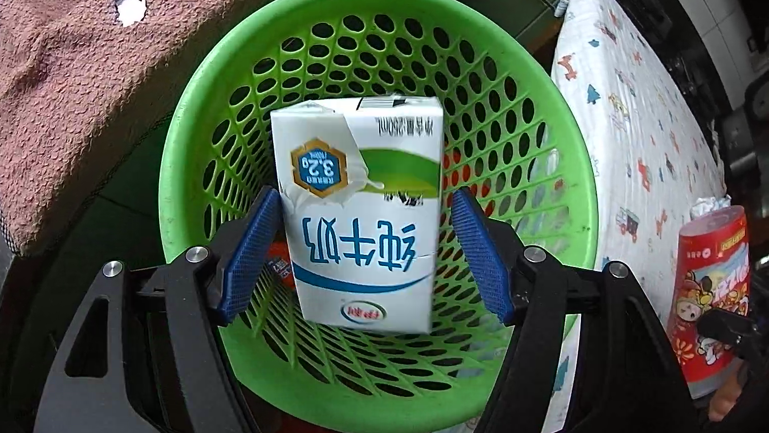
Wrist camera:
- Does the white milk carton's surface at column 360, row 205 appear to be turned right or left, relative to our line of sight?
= Left
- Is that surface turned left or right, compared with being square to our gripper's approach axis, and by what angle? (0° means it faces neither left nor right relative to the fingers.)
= 12° left
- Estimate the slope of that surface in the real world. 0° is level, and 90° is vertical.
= 43°
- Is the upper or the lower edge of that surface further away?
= Lower
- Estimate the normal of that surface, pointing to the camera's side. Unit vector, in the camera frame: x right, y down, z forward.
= [-0.14, 0.41, -0.90]
